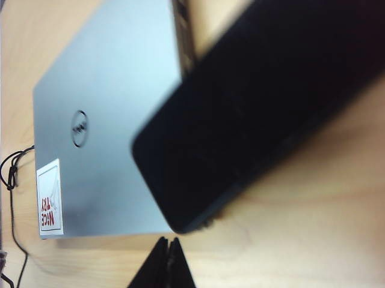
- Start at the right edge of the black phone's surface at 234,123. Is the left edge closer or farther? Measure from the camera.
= farther
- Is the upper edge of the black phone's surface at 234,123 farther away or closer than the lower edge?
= farther away
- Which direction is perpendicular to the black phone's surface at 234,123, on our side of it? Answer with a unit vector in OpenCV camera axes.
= [-0.58, -0.11, -0.81]
